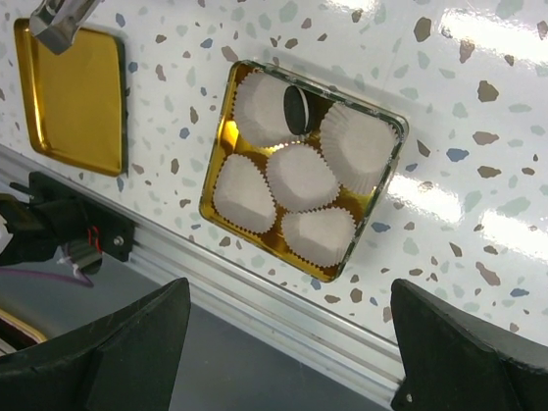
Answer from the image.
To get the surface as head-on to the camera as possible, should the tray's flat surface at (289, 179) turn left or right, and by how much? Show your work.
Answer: Normal (right, down, forward): (-0.46, 0.25, -0.85)
Result: Turn it 26 deg right
